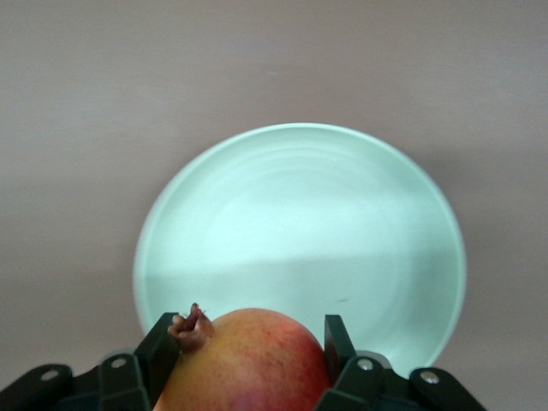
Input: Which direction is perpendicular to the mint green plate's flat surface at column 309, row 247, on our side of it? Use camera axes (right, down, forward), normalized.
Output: [-0.01, 0.20, -0.98]
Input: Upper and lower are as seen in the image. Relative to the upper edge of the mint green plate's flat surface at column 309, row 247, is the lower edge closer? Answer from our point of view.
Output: no
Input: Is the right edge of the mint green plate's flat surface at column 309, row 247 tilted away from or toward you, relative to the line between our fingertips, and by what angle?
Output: 1 degree toward me
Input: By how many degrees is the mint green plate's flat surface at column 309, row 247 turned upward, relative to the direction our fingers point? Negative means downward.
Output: -5
